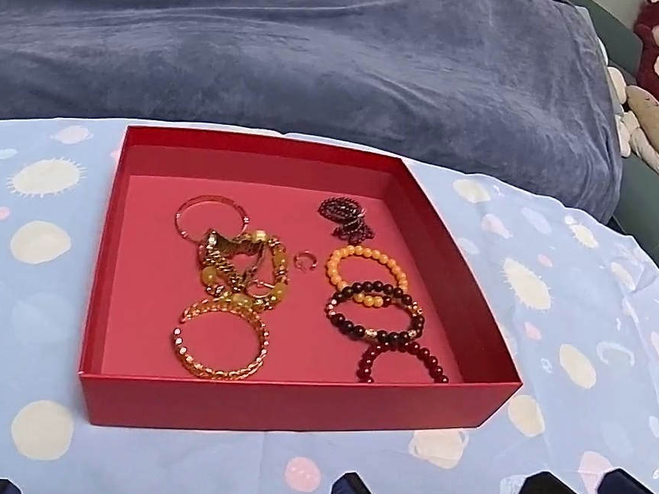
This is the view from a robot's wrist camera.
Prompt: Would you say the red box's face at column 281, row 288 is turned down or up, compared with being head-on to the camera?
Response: up

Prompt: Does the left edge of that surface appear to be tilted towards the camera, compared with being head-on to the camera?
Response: yes

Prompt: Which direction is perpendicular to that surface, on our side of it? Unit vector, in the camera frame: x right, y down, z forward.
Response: [0.29, -0.75, -0.60]

